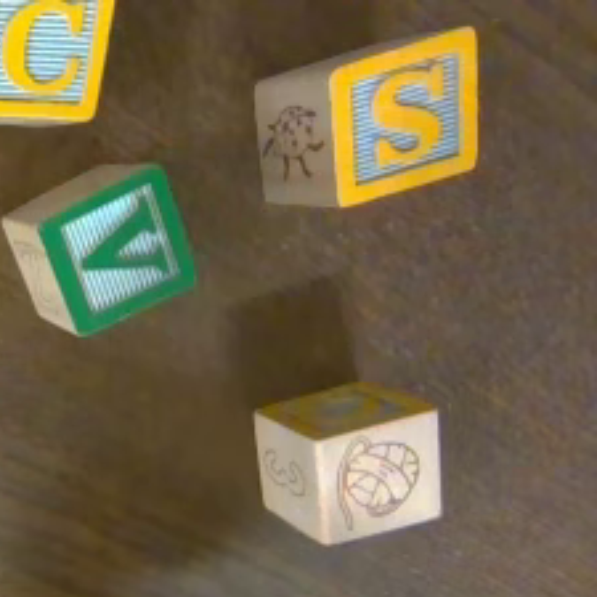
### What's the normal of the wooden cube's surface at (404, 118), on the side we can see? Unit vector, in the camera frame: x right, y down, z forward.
x=0.50, y=0.15, z=-0.85

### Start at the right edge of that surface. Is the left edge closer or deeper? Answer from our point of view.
closer

